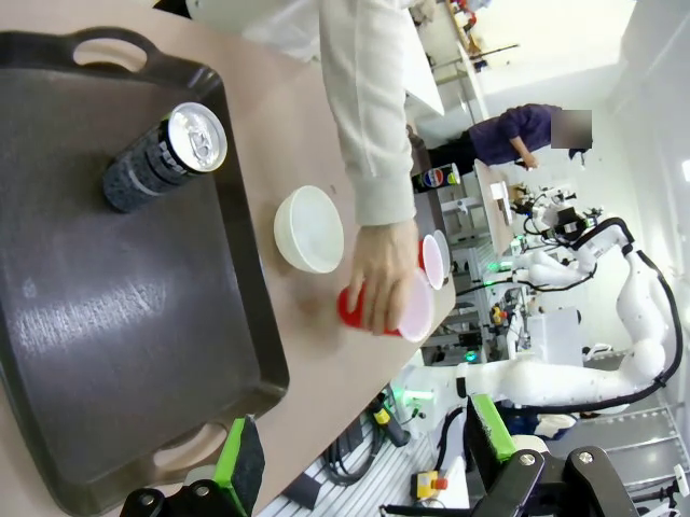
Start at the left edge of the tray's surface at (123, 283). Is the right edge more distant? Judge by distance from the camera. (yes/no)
Yes.
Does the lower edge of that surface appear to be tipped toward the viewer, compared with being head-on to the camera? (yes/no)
Yes.
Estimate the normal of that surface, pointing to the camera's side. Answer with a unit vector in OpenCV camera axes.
(0.85, -0.17, -0.50)
